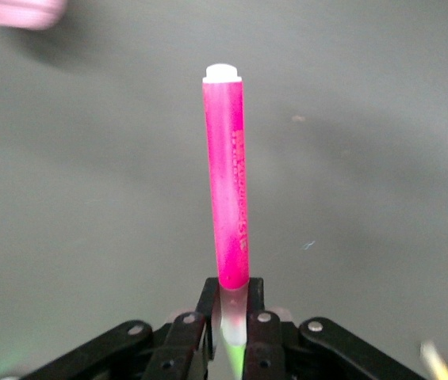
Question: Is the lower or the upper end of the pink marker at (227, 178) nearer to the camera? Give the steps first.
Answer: Ends: upper (223, 64); lower (232, 288)
Axis, lower to upper (right, down, forward): [-0.04, -0.93, -0.36]
Result: the upper end

